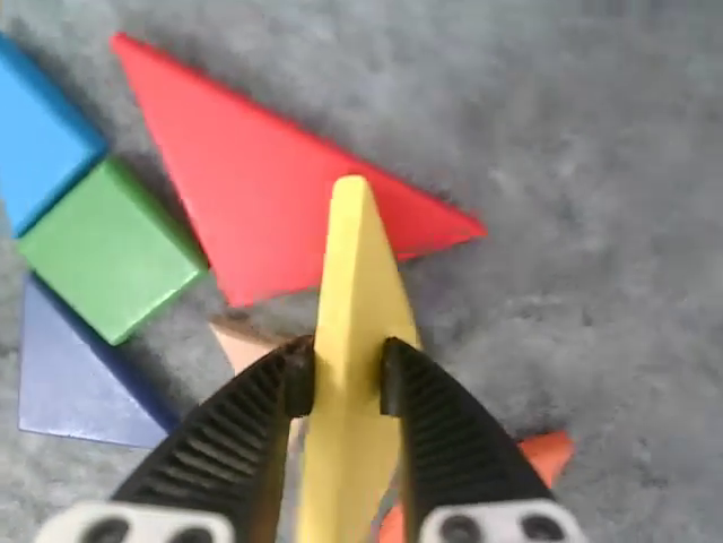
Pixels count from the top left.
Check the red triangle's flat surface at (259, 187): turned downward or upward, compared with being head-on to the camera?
down
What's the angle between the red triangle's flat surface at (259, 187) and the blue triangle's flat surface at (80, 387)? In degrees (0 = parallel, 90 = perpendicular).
3°
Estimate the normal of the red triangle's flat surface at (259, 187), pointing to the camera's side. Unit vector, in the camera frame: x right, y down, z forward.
[-0.02, 0.37, -0.93]
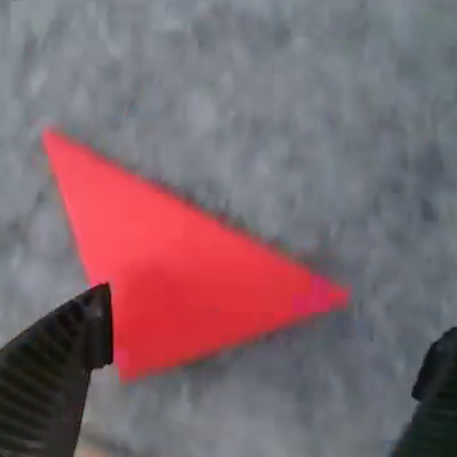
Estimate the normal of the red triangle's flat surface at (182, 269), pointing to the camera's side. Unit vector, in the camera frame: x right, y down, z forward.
[0.23, 0.05, -0.97]
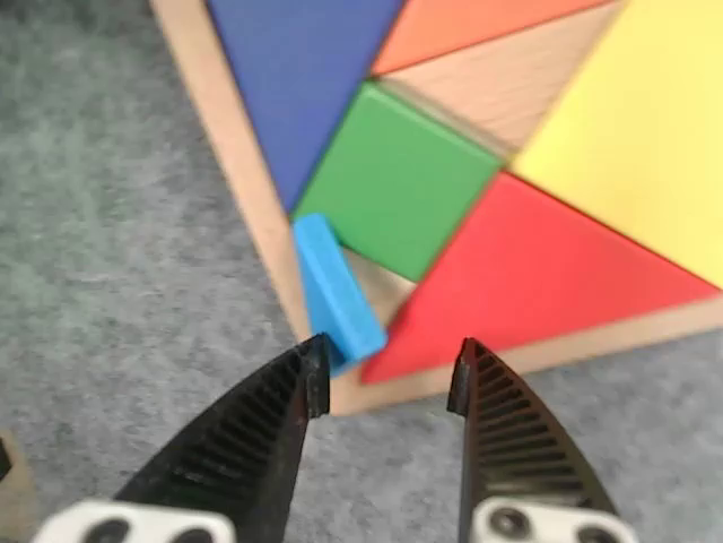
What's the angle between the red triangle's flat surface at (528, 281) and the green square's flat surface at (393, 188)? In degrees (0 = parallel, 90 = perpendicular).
2°
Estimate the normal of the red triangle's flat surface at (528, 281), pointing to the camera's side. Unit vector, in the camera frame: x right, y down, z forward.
[0.03, 0.46, -0.89]
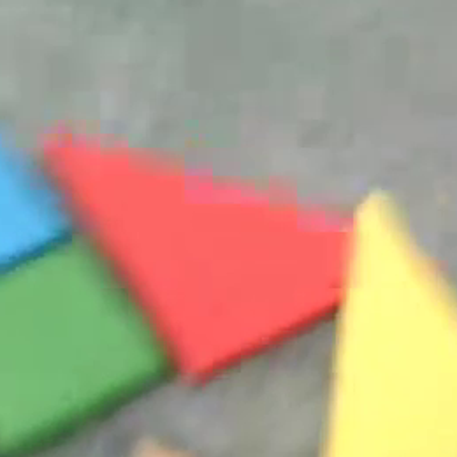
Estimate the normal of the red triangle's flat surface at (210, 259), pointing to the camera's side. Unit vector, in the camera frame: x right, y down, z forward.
[0.07, -0.54, -0.84]
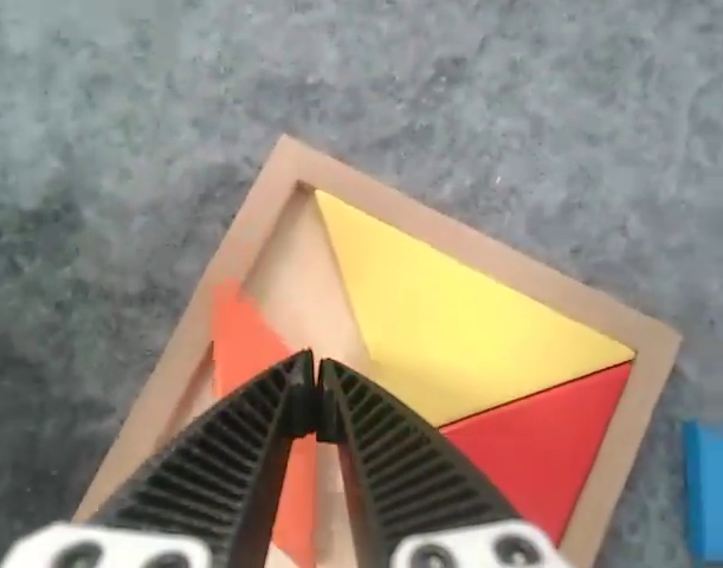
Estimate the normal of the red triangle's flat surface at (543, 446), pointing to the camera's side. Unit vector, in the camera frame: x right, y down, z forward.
[0.11, -0.11, -0.99]
